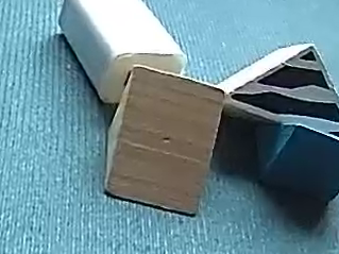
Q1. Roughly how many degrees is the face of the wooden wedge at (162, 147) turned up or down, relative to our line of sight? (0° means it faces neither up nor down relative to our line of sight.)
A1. 0°

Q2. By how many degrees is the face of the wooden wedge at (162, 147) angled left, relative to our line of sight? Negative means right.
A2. -16

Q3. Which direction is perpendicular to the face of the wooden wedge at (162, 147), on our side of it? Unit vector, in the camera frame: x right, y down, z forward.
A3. x=0.28, y=-0.03, z=-0.96

